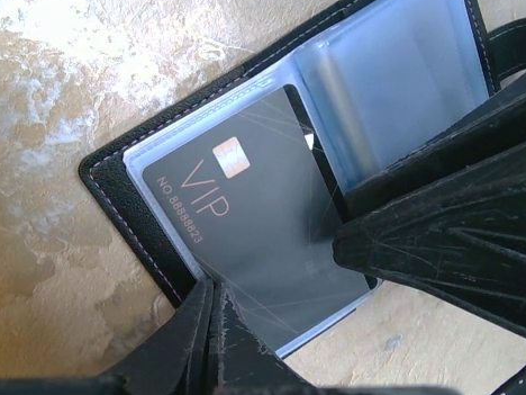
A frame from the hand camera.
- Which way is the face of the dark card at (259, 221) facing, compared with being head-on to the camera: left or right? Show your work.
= Normal (right, down, forward): x=0.39, y=0.18, z=-0.90
Result: right
